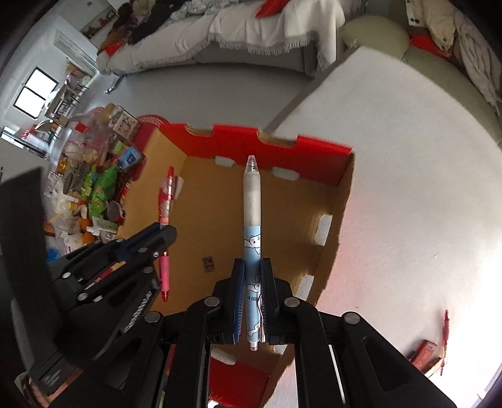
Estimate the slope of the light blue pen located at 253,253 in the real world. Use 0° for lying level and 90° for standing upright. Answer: 13 degrees
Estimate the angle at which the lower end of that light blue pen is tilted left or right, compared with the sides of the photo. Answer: 0 degrees
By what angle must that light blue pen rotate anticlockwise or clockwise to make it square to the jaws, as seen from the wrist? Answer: turn it clockwise by 1 degree
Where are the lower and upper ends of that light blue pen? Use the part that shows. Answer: 253,350 and 252,155
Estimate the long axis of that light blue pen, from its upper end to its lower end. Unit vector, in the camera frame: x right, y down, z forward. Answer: (0.01, 1.00, -0.04)
